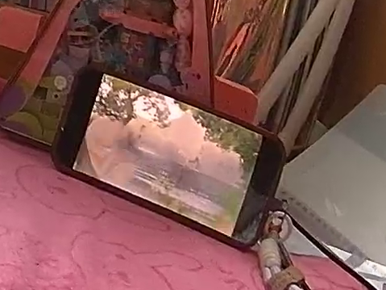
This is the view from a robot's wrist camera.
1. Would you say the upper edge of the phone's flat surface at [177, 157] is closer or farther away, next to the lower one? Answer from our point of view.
Farther away
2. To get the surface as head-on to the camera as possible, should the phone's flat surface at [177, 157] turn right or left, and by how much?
Turn it 2° left
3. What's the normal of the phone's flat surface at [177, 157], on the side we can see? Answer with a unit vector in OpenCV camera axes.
x=0.06, y=-0.16, z=-0.98
